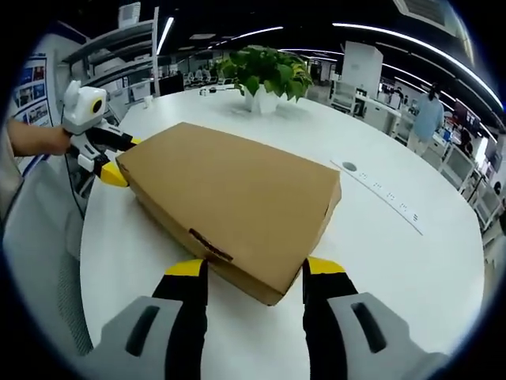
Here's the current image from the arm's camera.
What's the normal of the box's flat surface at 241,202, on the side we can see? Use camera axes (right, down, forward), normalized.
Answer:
[0.00, -0.72, -0.69]
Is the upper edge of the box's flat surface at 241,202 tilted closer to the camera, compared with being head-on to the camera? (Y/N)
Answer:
N
